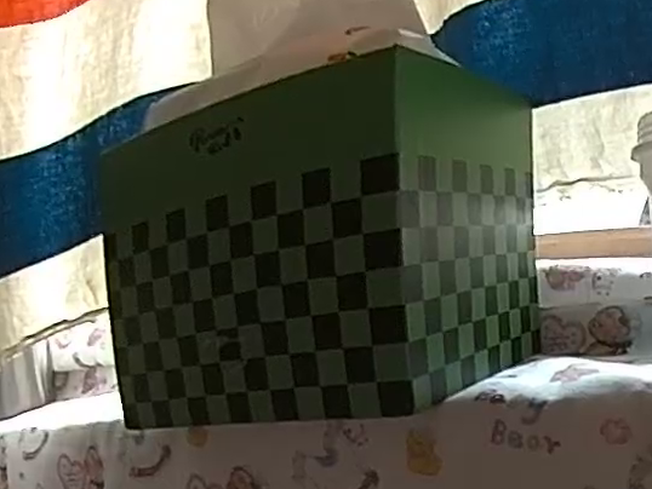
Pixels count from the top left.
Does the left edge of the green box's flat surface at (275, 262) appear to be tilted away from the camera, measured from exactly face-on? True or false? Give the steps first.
Normal (right, down, forward): x=-0.59, y=0.05, z=-0.80
Result: True

